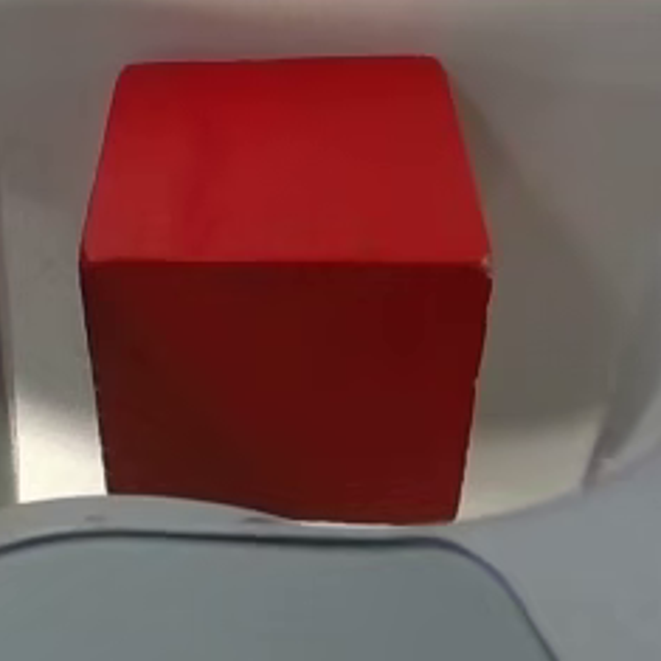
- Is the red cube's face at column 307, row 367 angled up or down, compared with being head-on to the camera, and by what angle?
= Down by 41 degrees.
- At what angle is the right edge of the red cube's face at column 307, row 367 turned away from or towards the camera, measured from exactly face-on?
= Away by 4 degrees.
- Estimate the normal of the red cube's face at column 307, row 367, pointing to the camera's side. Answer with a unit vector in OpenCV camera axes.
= x=0.07, y=0.63, z=-0.78
